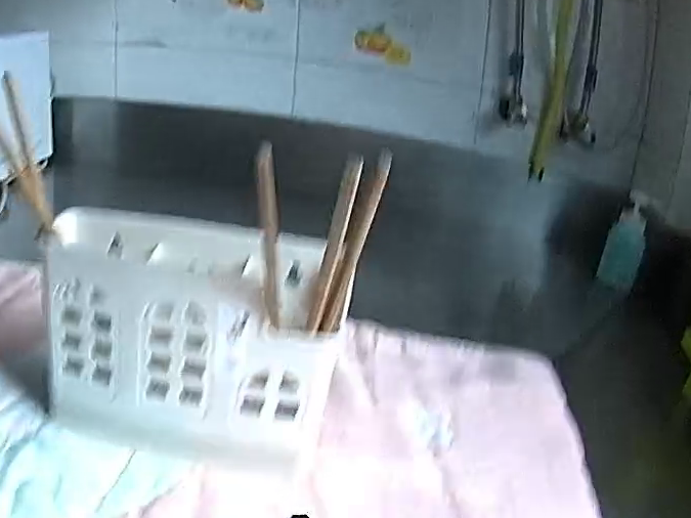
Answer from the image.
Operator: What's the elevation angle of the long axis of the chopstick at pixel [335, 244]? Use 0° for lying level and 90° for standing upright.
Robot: 60 degrees
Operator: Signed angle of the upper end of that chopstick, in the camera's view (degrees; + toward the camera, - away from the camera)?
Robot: 51
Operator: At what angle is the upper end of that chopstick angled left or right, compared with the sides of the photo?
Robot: 15 degrees right
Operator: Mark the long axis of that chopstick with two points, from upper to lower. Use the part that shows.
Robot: [357, 157] and [309, 331]
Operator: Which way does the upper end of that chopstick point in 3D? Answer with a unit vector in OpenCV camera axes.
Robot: (0.20, -0.60, -0.78)
